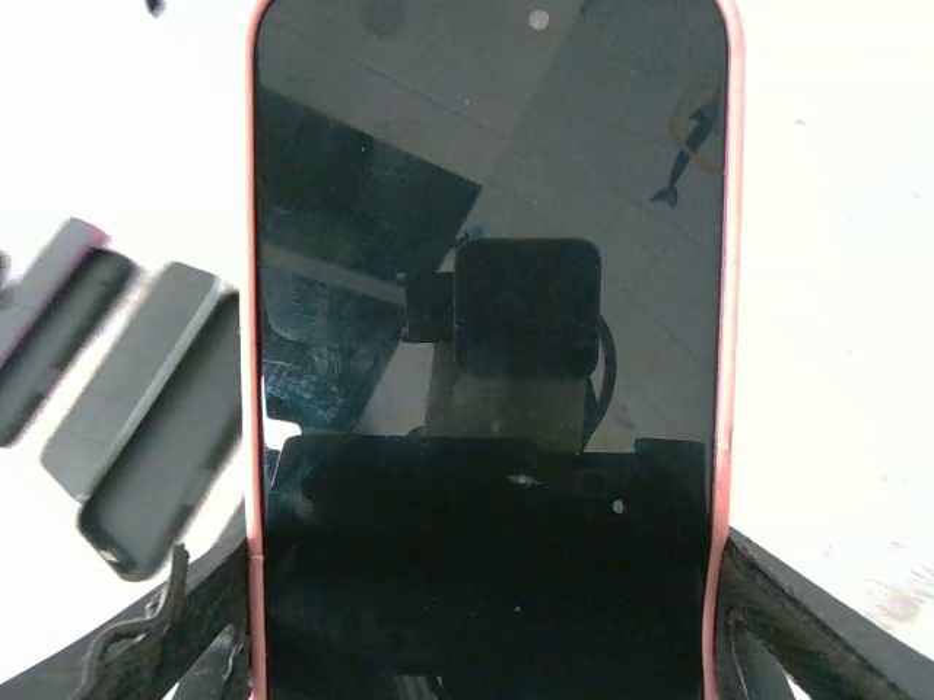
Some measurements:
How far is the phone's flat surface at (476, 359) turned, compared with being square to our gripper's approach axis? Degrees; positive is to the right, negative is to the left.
-2

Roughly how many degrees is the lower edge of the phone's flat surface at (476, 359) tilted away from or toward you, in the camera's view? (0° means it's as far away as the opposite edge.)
Away by 2 degrees.

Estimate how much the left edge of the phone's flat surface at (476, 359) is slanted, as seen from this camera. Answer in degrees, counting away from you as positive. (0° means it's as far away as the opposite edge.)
2

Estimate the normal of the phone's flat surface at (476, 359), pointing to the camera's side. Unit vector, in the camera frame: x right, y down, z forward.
x=-0.06, y=0.02, z=-1.00

